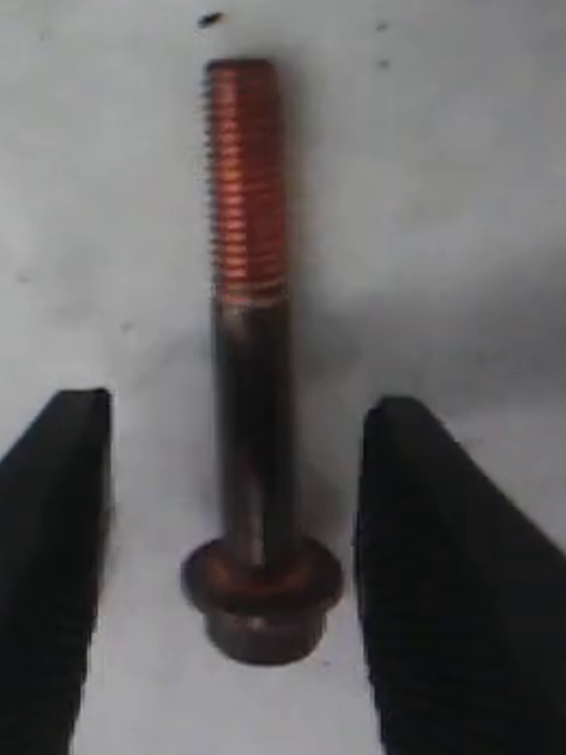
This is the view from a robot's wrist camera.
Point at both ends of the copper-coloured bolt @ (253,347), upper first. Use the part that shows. (243,57) and (265,665)
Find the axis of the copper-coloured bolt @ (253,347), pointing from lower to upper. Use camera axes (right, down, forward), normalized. (-0.03, -0.96, -0.27)
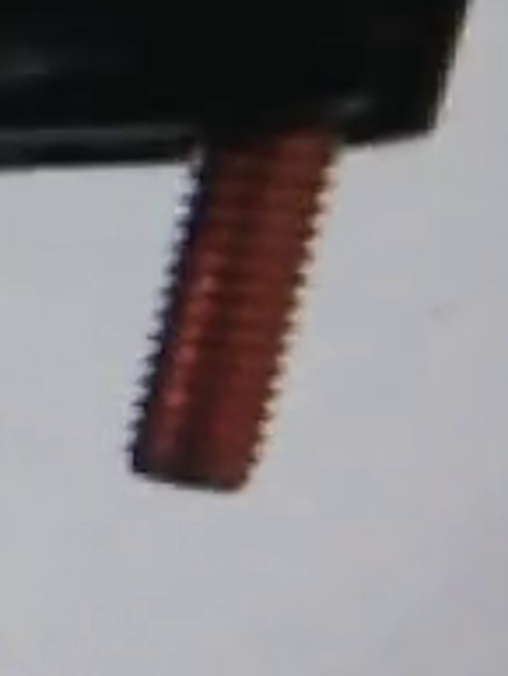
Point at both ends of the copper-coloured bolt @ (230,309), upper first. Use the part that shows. (270,122) and (192,485)
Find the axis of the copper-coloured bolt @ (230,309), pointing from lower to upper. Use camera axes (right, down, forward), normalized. (0.18, -0.95, -0.24)
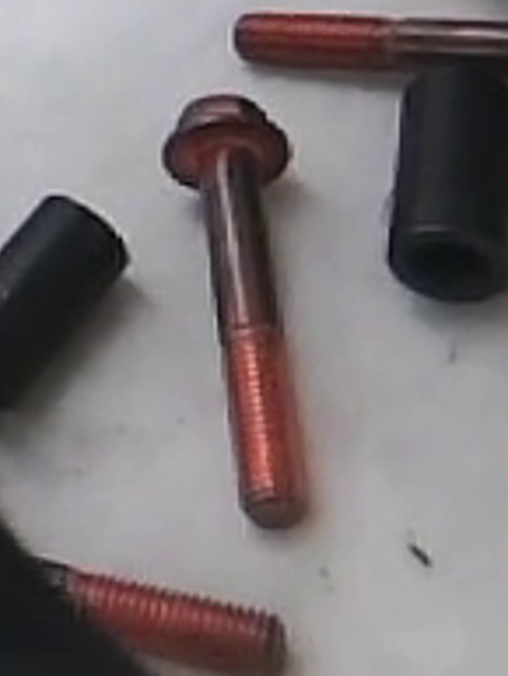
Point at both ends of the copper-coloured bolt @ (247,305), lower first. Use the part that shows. (281,527) and (216,96)
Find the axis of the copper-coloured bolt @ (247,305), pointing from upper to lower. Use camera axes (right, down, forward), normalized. (0.09, 0.82, -0.56)
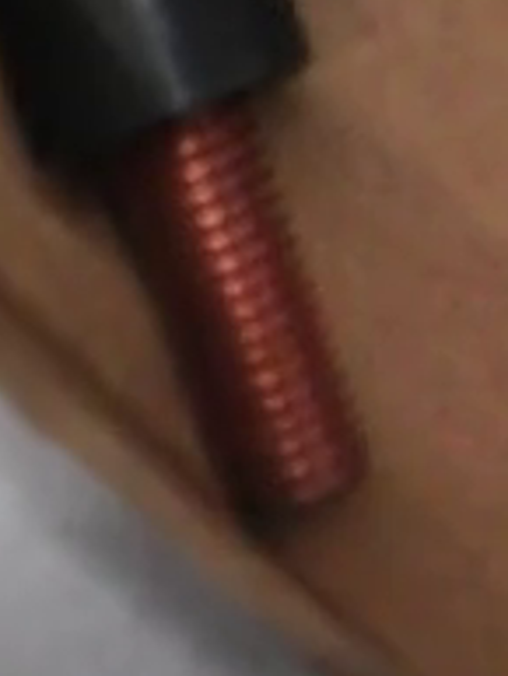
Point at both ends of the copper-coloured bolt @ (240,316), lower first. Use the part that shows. (314,508) and (167,126)
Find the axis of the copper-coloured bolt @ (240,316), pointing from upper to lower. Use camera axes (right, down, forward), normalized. (0.35, 0.93, 0.14)
